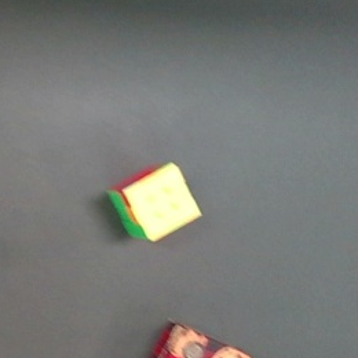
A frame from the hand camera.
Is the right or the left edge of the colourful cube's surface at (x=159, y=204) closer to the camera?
Left
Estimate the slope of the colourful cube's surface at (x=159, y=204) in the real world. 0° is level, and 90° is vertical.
6°
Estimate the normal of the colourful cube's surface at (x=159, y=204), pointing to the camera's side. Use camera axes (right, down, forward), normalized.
[0.33, -0.02, -0.95]
